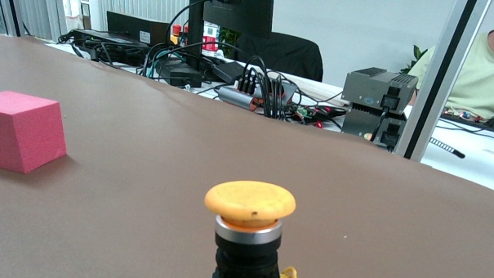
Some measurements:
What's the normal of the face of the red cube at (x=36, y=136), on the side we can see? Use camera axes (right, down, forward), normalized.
(0.97, 0.21, -0.14)
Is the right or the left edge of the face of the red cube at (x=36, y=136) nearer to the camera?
Left
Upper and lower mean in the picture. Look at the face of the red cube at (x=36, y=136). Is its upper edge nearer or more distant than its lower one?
Nearer
